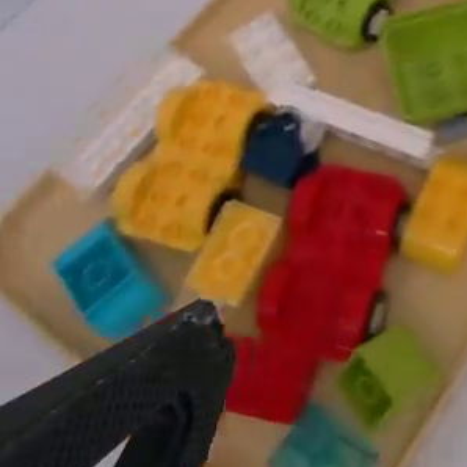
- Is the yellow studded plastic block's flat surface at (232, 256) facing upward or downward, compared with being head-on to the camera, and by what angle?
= 13 degrees up.
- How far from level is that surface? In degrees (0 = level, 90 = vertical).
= 1 degree.
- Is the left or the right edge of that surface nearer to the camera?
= Right.
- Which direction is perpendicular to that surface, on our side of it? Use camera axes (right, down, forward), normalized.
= (-0.44, -0.24, -0.87)
